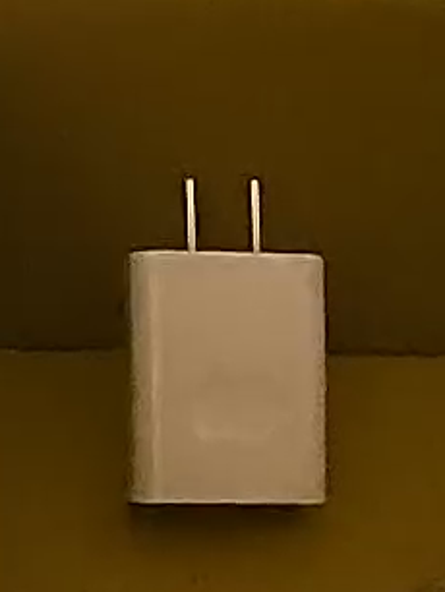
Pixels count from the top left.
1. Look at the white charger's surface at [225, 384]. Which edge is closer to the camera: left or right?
The left edge.
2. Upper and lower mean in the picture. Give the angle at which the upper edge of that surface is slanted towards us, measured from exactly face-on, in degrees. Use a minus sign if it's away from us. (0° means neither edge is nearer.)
-3
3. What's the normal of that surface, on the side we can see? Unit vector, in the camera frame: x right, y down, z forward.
x=0.17, y=-0.11, z=-0.98
